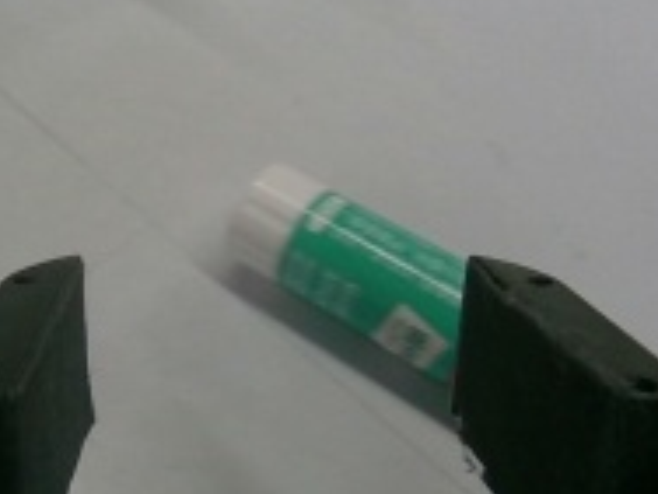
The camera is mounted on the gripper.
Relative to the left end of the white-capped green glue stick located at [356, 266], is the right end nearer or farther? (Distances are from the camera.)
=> nearer
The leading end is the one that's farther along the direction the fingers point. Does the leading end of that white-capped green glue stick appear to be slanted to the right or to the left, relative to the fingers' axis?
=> to the left
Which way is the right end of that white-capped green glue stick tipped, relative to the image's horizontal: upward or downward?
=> downward
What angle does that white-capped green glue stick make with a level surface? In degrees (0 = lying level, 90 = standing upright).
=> 1°
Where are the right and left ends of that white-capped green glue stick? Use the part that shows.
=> [477, 334] and [241, 202]
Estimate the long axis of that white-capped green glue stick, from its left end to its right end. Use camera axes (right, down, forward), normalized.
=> [0.84, 0.48, -0.25]
